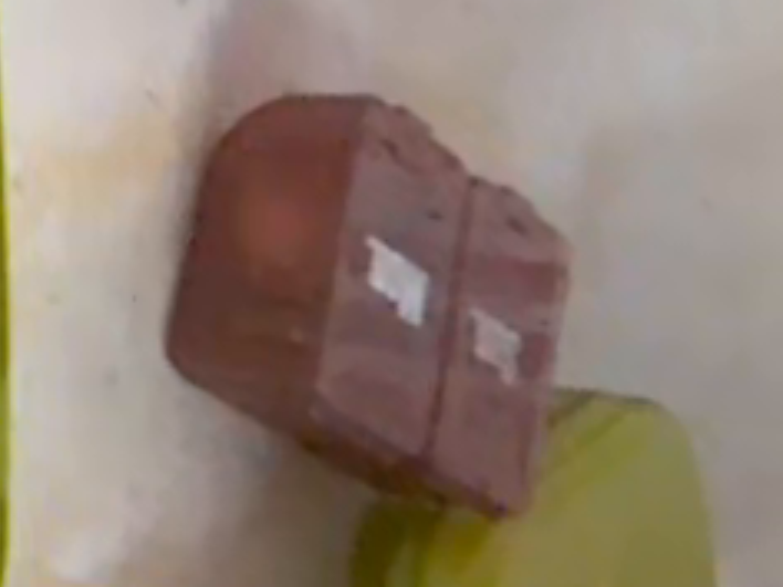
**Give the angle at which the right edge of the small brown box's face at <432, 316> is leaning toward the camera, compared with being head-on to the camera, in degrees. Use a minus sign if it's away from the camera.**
-59

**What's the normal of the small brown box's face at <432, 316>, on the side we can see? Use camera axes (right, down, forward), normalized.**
(0.85, 0.07, -0.53)

